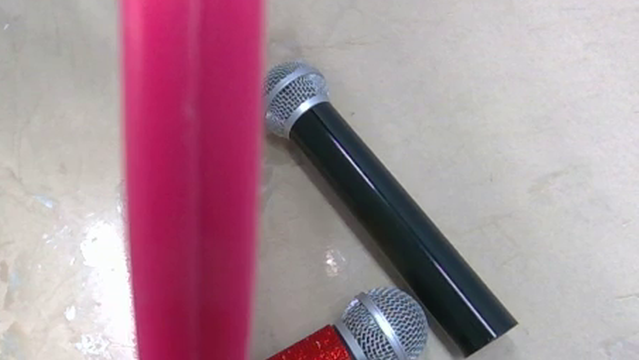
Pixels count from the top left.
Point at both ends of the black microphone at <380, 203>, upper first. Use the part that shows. <271, 71> and <493, 340>
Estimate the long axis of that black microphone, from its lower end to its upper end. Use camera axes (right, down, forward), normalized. x=-0.58, y=-0.73, z=0.36
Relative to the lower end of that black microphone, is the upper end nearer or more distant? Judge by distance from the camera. More distant
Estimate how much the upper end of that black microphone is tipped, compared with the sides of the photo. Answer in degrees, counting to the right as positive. -39
